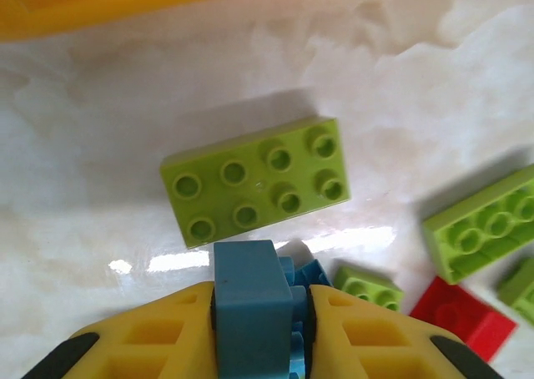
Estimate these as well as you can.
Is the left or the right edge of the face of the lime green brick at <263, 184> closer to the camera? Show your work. Normal (right, down, forward): [0.16, 0.22, -0.96]
Result: The left edge.
